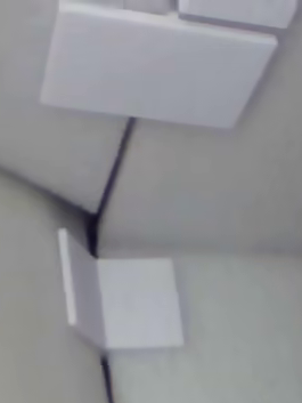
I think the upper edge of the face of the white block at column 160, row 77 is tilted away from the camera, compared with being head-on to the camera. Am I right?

no

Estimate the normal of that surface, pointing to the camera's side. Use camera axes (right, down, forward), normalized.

[0.04, 0.83, -0.56]

